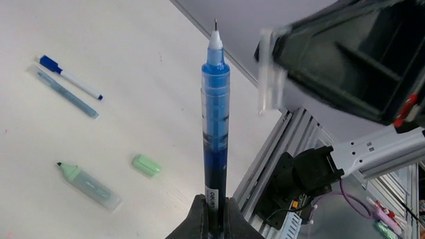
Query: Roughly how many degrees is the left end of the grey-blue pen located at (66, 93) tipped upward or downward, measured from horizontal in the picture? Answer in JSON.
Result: {"direction": "up", "degrees": 36}
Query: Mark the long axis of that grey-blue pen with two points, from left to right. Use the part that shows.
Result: (29, 67) and (97, 117)
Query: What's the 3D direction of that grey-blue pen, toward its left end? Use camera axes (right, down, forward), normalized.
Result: x=-0.78, y=-0.62, z=-0.07
